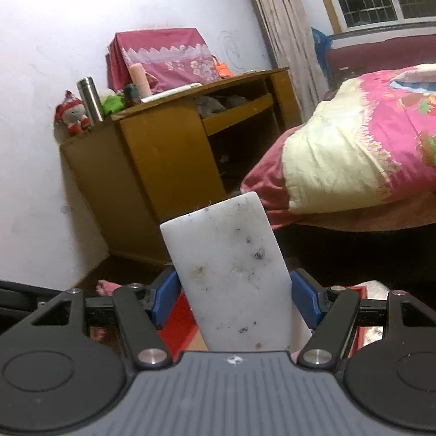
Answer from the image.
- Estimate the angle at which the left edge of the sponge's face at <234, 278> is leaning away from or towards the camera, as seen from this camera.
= towards the camera by 6°
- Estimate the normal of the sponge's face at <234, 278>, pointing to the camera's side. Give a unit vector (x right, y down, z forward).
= (0.05, -0.13, -0.99)
